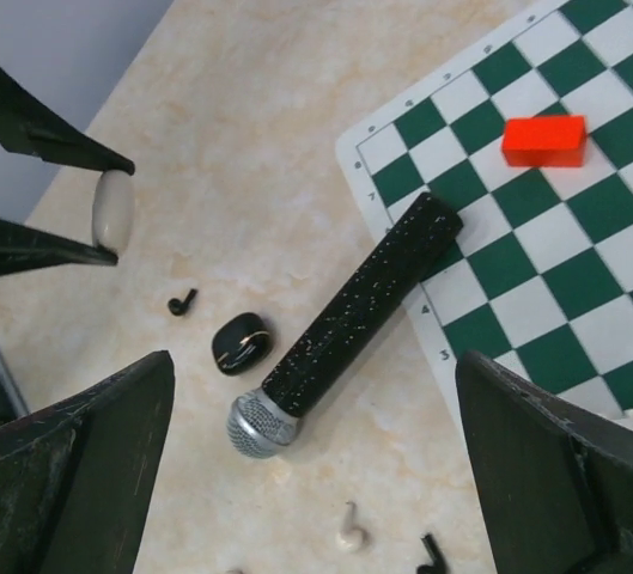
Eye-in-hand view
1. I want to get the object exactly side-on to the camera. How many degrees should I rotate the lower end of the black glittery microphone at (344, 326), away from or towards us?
turn it towards us by 6°
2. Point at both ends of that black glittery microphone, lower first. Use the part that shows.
(238, 450) and (446, 205)
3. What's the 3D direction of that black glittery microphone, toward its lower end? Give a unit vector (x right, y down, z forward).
x=-0.64, y=0.77, z=0.06
